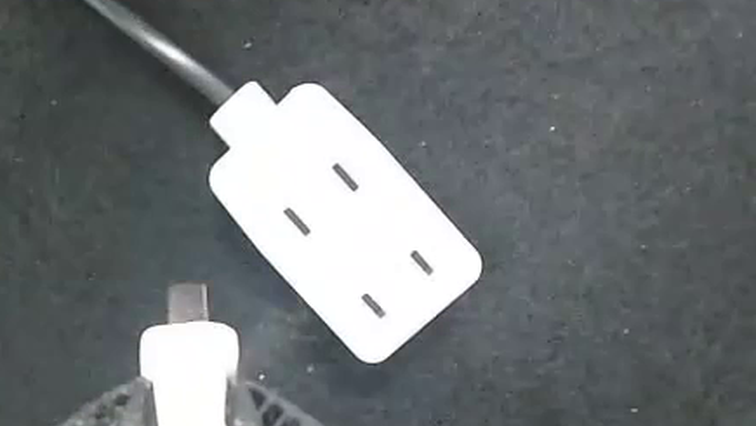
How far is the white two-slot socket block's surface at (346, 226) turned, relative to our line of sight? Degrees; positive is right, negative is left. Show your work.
Normal (right, down, forward): x=0.14, y=0.01, z=-0.99
Result: 6

